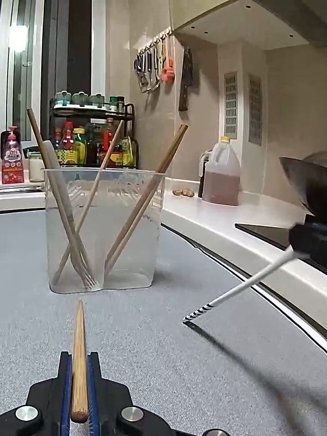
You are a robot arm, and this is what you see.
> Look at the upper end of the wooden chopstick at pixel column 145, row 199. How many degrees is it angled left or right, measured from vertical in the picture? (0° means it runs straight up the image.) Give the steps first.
Ends: upper column 186, row 125; lower column 102, row 273
Result: 29° right
